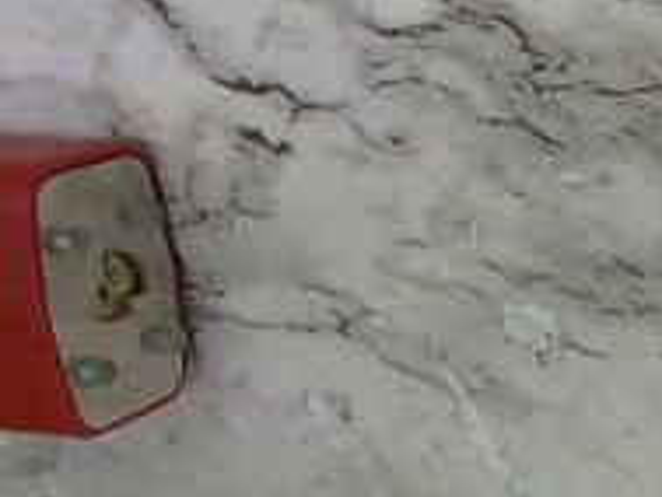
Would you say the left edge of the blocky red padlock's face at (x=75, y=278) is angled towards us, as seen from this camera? Yep
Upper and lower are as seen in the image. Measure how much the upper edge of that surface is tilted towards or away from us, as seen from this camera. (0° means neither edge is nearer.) 5 degrees towards us
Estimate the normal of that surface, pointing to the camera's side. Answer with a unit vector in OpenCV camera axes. [0.80, 0.05, -0.59]
